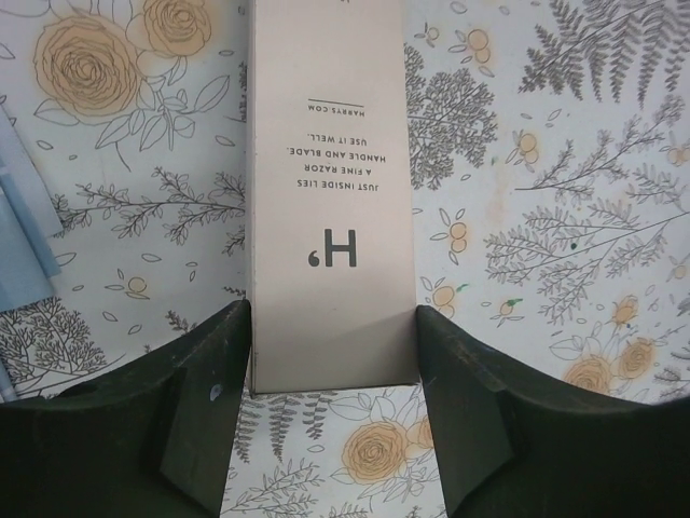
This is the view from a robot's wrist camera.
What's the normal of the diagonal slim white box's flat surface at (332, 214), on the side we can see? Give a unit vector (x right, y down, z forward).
x=0.31, y=-0.14, z=-0.94

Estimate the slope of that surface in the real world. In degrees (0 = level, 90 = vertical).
20 degrees

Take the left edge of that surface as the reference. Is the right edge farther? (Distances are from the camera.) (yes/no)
yes

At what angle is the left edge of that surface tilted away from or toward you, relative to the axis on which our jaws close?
17 degrees toward me

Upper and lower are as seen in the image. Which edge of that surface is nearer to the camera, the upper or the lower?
the lower edge

